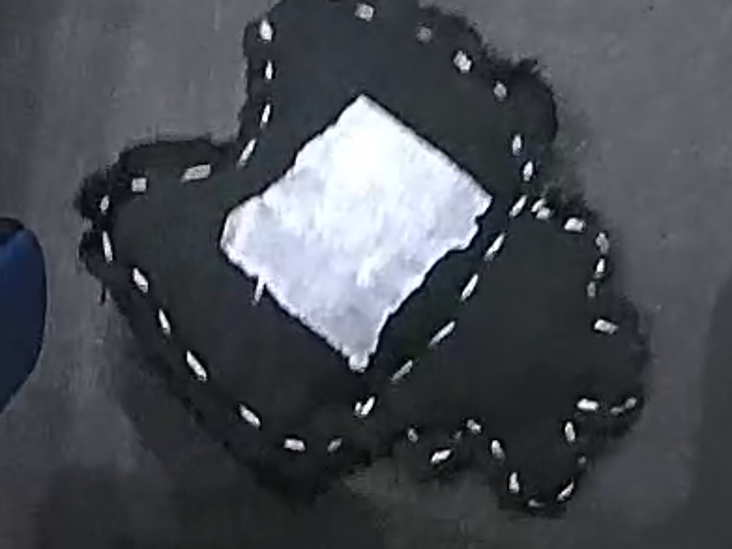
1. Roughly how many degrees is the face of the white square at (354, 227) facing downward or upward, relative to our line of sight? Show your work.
Normal (right, down, forward): x=-0.04, y=0.06, z=-1.00
Result: 2 degrees down
